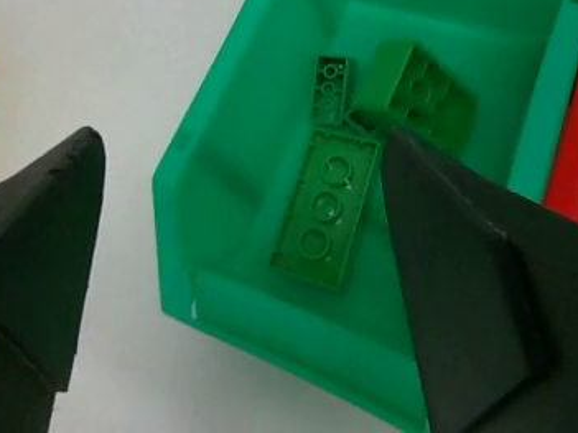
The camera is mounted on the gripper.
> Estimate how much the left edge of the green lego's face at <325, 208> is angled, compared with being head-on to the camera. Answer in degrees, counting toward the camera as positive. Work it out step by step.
Normal (right, down, forward): [-0.31, -0.25, -0.92]
Result: -16
